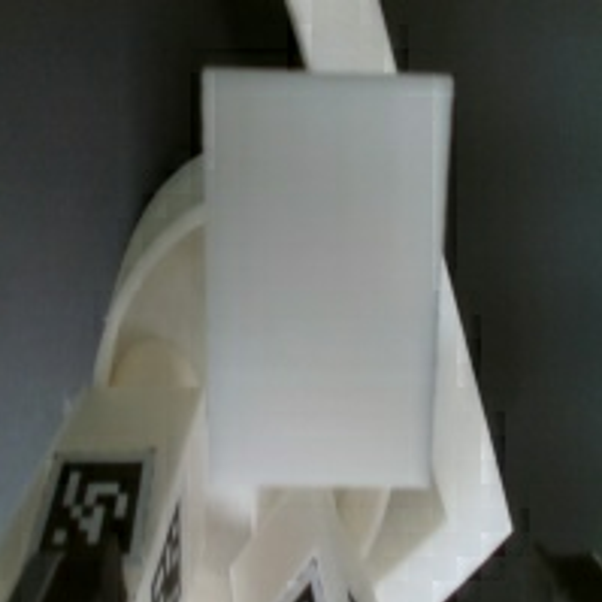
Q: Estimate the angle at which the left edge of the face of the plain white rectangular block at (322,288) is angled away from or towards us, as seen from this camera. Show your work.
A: Normal (right, down, forward): x=0.03, y=0.22, z=-0.97
Result: towards by 4°
